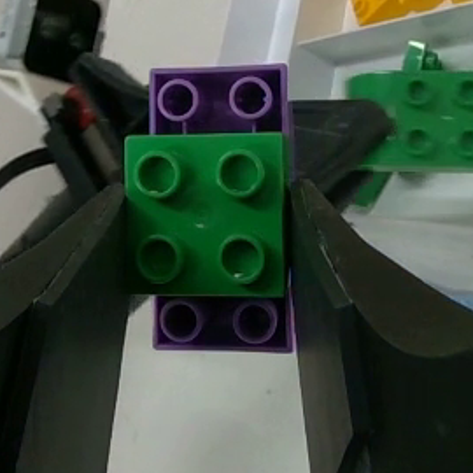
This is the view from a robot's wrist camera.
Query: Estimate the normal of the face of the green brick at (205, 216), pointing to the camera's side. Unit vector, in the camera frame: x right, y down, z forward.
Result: (-0.06, 0.12, -0.99)
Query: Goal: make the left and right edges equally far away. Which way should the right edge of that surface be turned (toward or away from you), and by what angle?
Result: turn it away from me by 6 deg
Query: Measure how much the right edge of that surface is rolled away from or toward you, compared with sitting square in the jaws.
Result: toward by 3 deg
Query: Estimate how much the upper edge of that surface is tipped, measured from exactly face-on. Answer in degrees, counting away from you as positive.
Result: -5
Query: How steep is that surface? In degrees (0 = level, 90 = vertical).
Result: 58 deg
